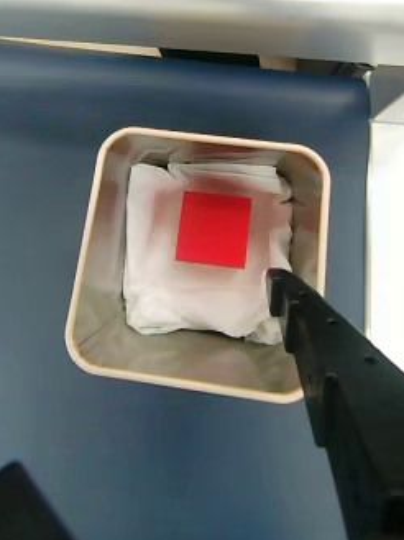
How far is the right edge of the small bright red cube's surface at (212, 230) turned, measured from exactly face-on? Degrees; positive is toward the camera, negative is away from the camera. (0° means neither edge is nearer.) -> -3
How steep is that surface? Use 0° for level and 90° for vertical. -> 4 degrees
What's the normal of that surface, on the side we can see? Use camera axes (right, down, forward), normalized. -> x=0.03, y=0.04, z=-1.00
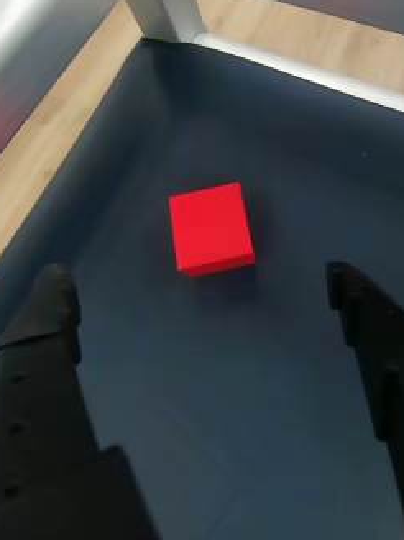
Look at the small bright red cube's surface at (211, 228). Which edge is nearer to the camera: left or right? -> right
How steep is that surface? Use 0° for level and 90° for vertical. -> 1 degree
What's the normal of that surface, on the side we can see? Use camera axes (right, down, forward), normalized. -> x=-0.20, y=-0.10, z=-0.97
